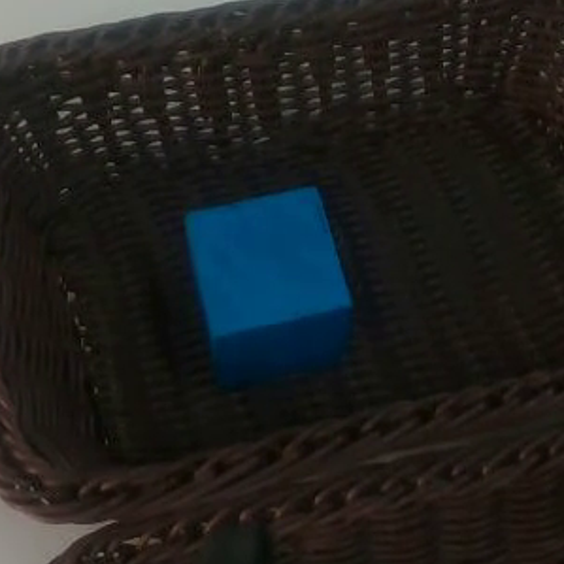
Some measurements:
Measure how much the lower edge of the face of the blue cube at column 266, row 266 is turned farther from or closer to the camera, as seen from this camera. 27° closer to the camera
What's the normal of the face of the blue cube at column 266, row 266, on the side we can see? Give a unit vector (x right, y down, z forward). x=0.03, y=-0.44, z=-0.90
